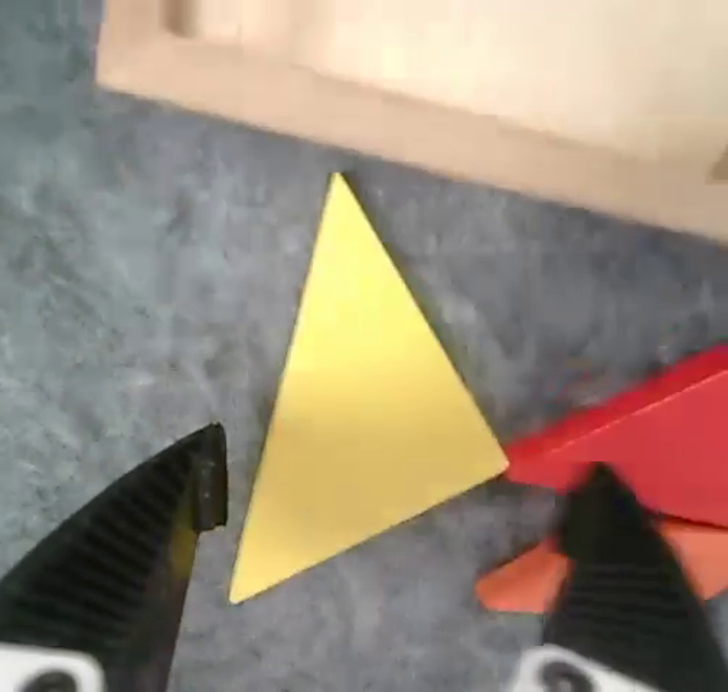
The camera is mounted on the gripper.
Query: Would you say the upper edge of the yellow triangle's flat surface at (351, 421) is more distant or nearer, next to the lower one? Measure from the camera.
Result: Nearer.
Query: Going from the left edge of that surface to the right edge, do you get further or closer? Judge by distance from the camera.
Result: Further.
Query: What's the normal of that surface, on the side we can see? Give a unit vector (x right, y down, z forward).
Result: (0.16, 0.37, -0.92)
